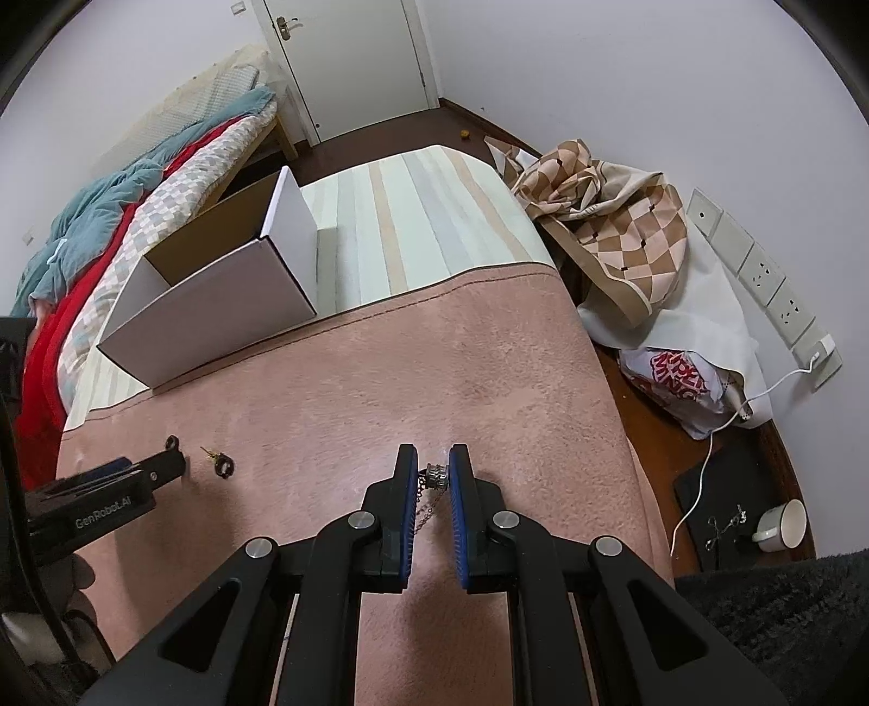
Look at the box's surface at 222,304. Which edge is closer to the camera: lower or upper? Upper.
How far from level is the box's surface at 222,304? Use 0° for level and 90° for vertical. 90 degrees.
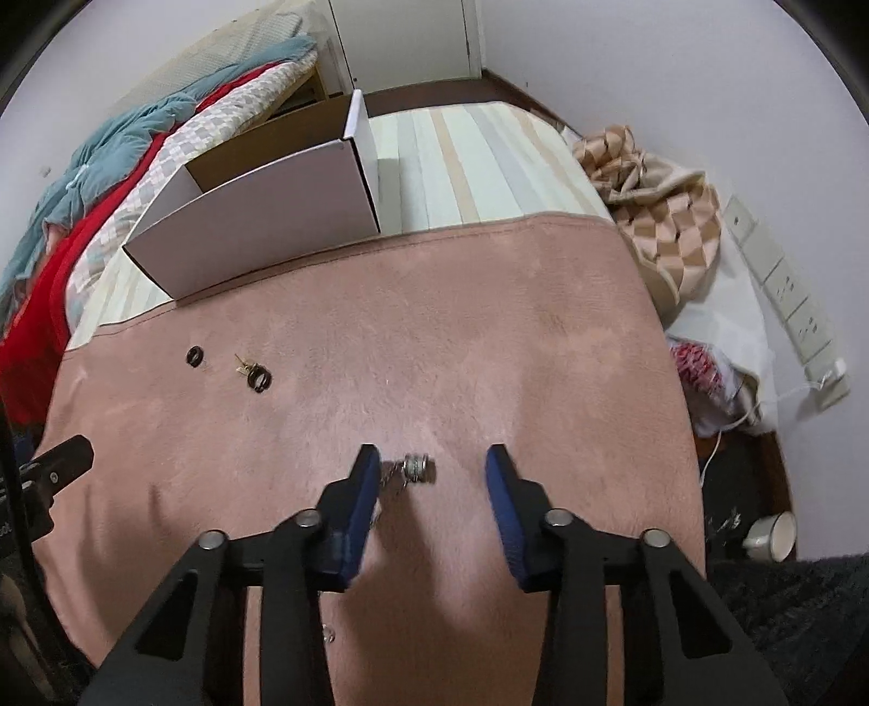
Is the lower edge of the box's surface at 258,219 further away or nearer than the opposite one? Further away.
